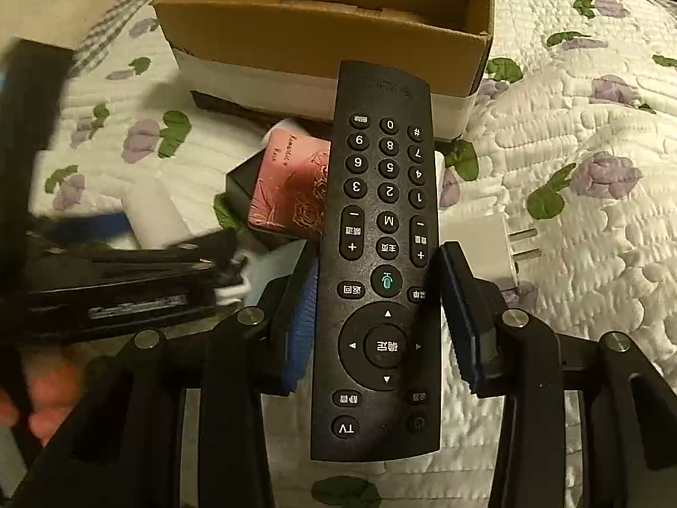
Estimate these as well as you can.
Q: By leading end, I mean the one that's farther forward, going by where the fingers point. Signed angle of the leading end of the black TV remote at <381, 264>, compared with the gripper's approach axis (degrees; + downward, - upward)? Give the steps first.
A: Ends: upper <386, 61>; lower <377, 463>
Axis, lower to upper (right, down, forward): [0.07, -0.97, 0.22]
Fingers: [0.11, -0.51, 0.86]
Result: -46
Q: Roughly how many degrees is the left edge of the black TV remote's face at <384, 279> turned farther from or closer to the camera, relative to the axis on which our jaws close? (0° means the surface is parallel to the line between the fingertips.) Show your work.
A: Normal (right, down, forward): [0.20, -0.21, -0.96]
Line between the fingertips: [0.99, 0.02, -0.12]
Result: 18 degrees closer to the camera
